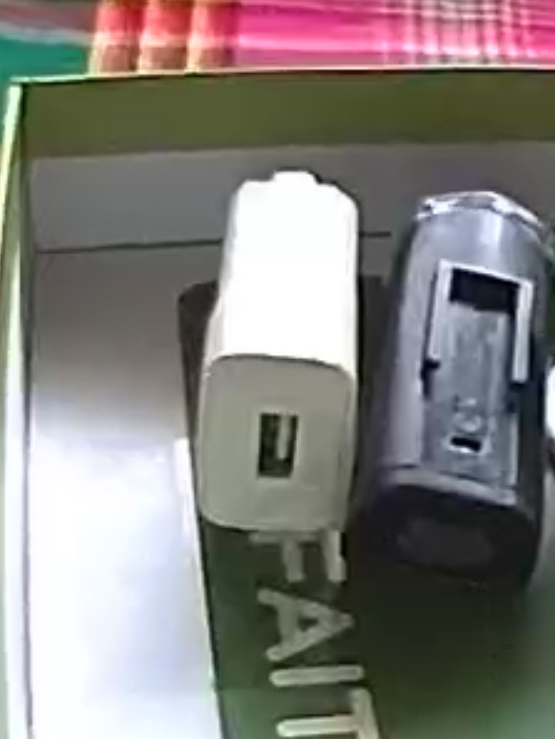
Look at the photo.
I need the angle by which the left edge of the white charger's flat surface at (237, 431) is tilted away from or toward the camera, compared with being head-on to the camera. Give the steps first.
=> Normal (right, down, forward): (-0.05, 0.64, -0.77)
Result: 5° away
